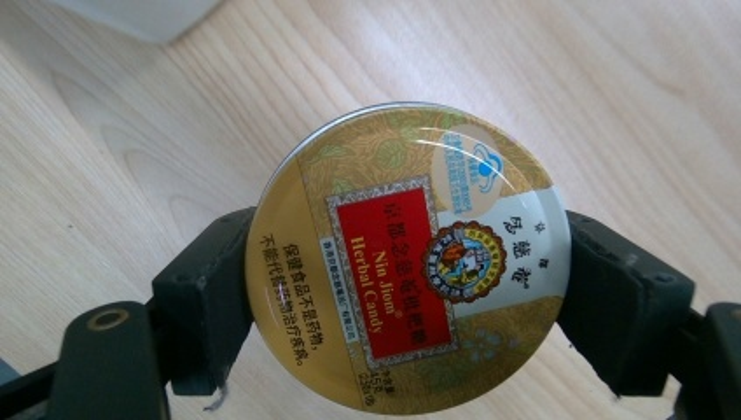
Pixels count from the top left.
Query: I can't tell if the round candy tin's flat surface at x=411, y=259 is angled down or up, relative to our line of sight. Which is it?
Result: Down.
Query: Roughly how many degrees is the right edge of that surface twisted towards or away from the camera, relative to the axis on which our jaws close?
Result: Away from the camera by 3°.
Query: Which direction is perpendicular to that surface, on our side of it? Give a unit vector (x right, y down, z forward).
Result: (0.05, 0.23, -0.97)
